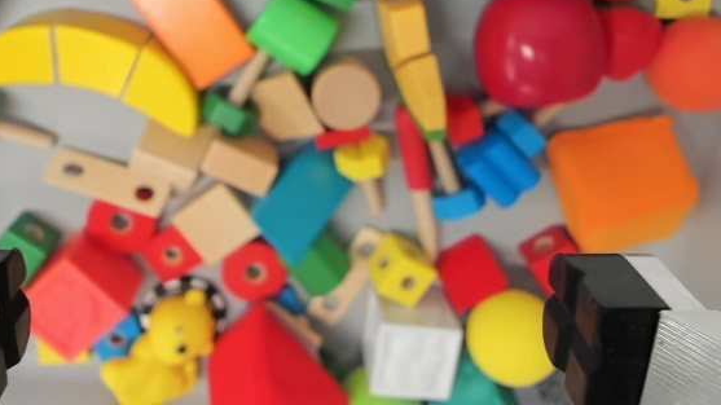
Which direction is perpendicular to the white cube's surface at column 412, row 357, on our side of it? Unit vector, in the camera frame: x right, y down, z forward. [0.11, 0.39, -0.91]
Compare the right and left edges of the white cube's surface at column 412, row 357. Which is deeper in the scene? Right
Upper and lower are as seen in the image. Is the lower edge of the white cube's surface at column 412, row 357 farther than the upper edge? Yes
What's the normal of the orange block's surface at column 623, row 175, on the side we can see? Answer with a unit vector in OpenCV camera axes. [0.15, -0.21, -0.97]
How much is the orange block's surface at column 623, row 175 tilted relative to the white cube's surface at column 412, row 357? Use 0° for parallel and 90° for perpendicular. 35 degrees
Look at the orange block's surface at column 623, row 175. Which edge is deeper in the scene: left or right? Right
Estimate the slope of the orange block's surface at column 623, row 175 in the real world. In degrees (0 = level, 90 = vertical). 35 degrees
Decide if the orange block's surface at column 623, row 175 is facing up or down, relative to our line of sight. Up
